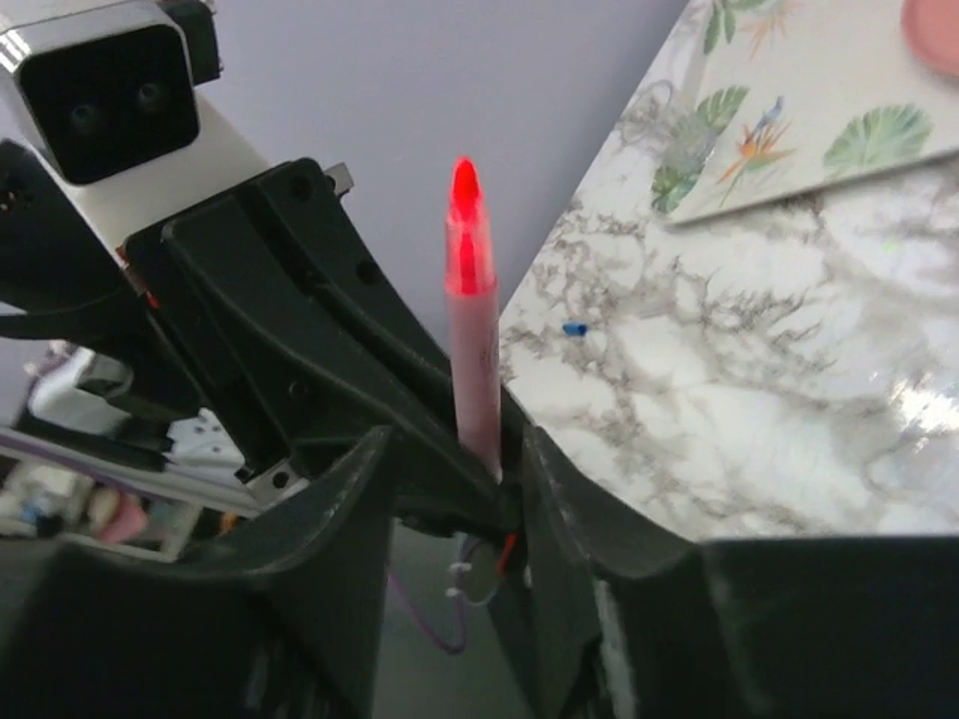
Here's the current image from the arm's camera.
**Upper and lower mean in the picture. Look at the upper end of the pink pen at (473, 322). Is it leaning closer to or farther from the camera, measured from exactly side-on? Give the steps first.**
Ends: upper (465, 159); lower (481, 479)
Axis, lower to upper (right, down, forward): (-0.03, -0.69, -0.72)
Result: closer

